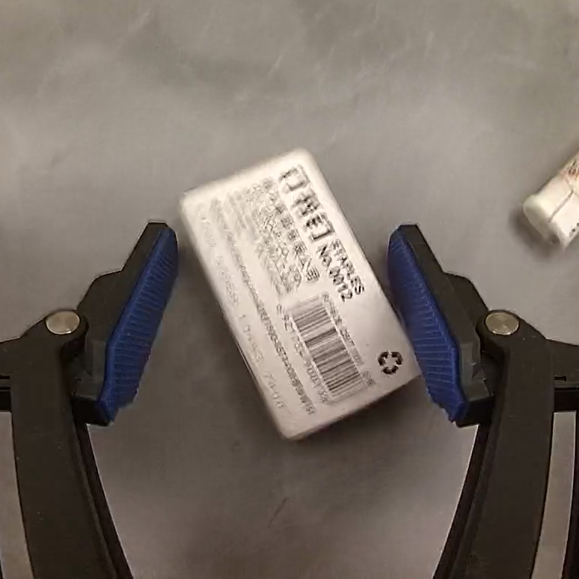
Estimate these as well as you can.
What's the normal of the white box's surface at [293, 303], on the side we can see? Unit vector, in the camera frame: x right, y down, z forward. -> [-0.01, -0.12, -0.99]
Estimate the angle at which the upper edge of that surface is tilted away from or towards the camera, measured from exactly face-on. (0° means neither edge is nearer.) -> 5° away from the camera
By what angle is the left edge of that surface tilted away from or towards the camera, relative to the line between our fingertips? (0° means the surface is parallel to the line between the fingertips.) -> 2° away from the camera
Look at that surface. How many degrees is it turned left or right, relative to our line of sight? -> 0°
